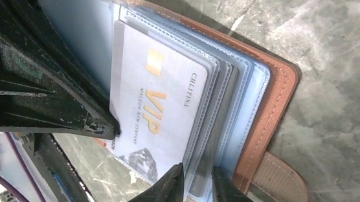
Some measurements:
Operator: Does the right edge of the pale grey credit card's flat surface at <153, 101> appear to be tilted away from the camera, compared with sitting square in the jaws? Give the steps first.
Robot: Normal (right, down, forward): x=-0.61, y=0.31, z=-0.73
Line between the fingertips: x=0.99, y=-0.01, z=-0.11
Result: No.
